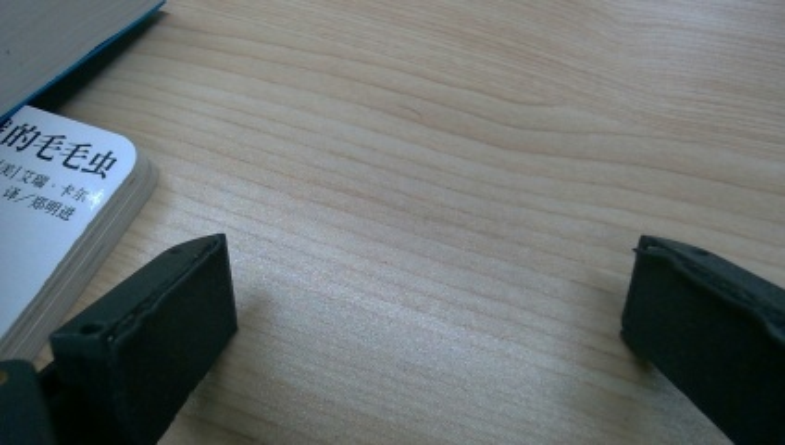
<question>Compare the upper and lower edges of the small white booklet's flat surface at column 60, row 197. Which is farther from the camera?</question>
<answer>upper</answer>
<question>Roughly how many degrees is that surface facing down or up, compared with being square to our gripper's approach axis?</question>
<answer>43° up</answer>
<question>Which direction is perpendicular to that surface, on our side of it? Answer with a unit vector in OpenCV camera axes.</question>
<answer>[0.02, -0.44, -0.90]</answer>
